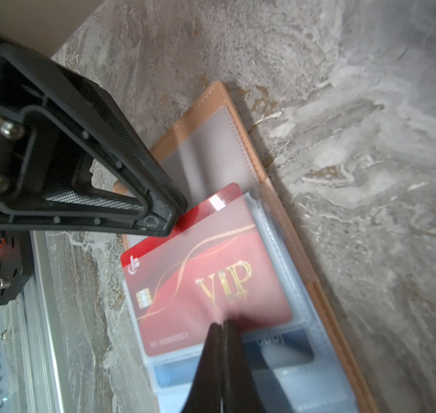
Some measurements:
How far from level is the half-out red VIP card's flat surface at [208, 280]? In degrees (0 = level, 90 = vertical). 5 deg
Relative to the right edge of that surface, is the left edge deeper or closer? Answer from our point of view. Deeper
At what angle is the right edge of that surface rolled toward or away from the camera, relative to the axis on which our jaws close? Toward the camera by 32 deg
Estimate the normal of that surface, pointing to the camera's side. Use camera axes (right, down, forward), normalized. [-0.52, -0.04, -0.85]
